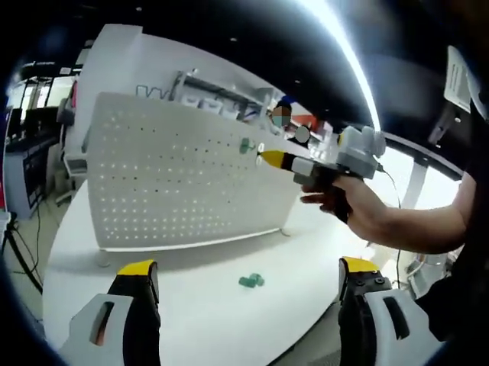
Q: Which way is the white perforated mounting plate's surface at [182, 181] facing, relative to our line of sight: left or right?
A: Right.
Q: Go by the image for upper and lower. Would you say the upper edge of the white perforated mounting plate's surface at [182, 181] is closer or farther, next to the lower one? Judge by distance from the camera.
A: Closer.
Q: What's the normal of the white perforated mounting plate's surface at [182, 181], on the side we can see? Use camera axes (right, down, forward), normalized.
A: x=0.58, y=0.37, z=-0.73
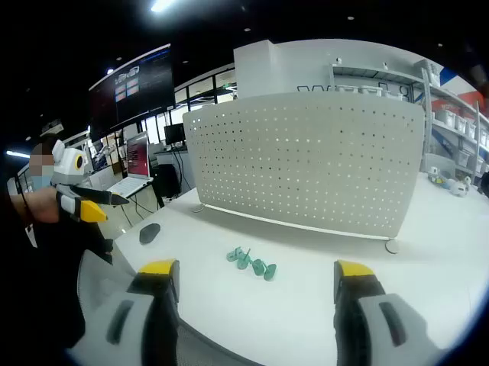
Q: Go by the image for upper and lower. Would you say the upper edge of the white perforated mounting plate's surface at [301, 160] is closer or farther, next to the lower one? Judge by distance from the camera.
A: Closer.
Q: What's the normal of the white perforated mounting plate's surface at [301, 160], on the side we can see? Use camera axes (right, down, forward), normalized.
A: x=-0.51, y=0.40, z=-0.76
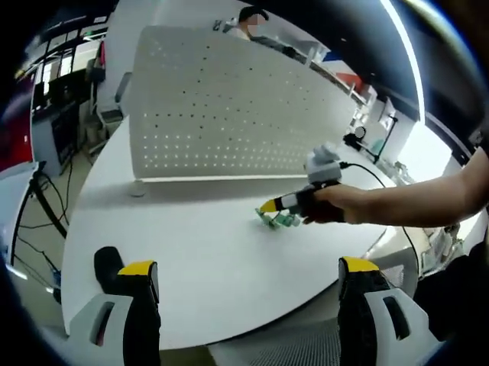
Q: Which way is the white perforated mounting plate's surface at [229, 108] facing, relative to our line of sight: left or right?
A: Right.
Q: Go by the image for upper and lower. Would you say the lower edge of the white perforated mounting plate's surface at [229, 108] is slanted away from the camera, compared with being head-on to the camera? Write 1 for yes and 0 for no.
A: 1
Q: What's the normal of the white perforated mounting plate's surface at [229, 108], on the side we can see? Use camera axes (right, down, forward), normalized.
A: x=0.37, y=0.64, z=-0.67
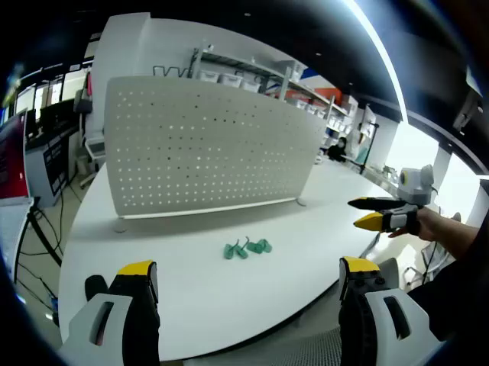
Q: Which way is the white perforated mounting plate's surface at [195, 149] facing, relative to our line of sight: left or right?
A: Right.
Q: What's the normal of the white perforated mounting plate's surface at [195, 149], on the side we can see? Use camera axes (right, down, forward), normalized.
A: x=0.46, y=0.49, z=-0.74
